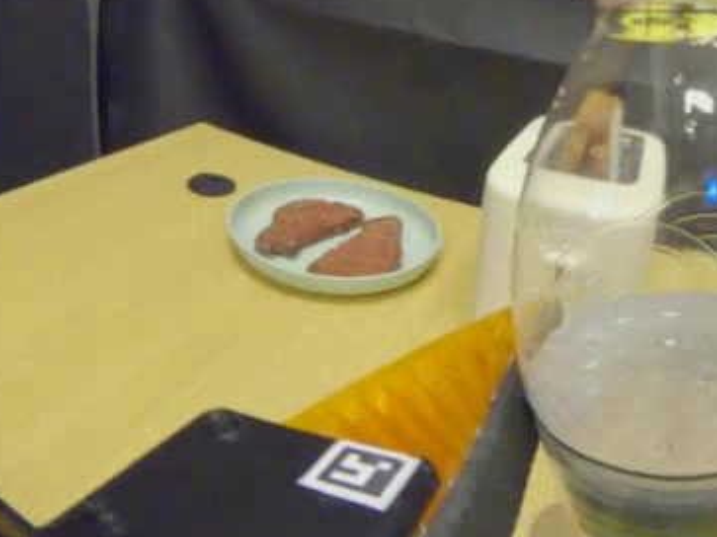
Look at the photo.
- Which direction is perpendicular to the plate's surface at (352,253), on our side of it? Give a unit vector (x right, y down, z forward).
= x=0.01, y=-0.81, z=-0.59
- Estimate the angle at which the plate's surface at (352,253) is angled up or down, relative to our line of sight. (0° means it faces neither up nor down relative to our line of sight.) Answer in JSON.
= {"direction": "up", "degrees": 56}
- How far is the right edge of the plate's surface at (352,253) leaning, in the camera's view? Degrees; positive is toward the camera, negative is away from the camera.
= -1
